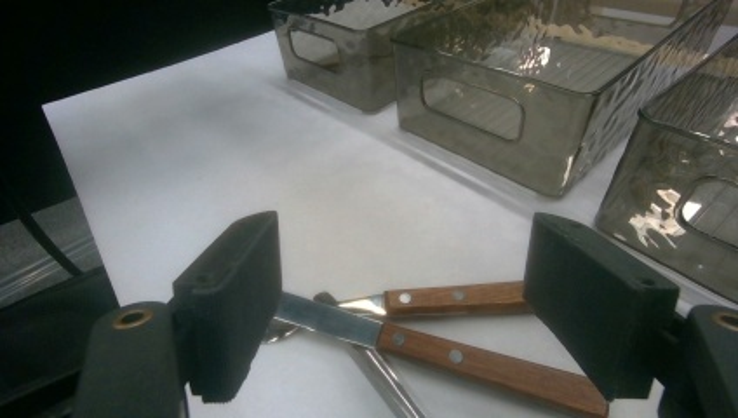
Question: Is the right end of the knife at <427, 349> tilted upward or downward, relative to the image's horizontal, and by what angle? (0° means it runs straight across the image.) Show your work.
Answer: Ends: right <607, 403>; left <278, 305>
Result: 17 degrees downward.

